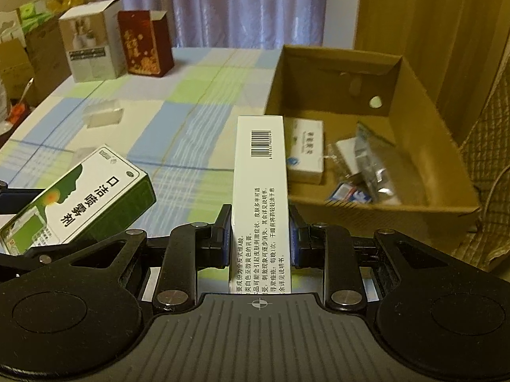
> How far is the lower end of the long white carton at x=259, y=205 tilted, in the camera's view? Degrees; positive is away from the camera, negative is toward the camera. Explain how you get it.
Ends: lower x=260, y=294; upper x=259, y=115
Axis, upper to lower (right, down, forward): (0.00, 0.88, -0.48)
Result: -28
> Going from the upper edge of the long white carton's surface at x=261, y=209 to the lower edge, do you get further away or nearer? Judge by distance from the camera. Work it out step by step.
Normal (right, down, forward): (-0.05, -0.47, -0.88)
Result: Nearer.
